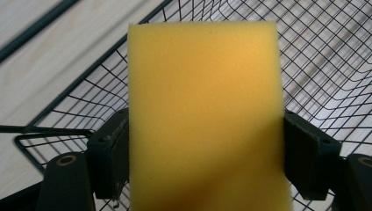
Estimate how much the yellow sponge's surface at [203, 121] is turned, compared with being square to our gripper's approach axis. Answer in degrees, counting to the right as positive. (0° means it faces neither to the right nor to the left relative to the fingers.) 3
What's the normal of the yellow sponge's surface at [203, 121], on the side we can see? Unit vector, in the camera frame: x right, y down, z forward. (0.05, -0.03, -1.00)
